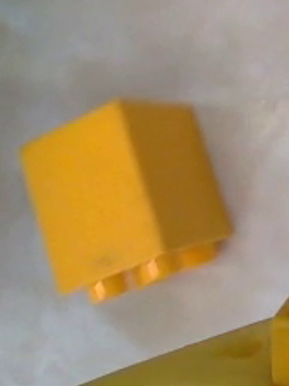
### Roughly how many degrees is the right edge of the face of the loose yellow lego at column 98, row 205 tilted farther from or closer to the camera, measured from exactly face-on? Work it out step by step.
Normal (right, down, forward): x=-0.60, y=0.04, z=-0.80
Result: closer by 40°

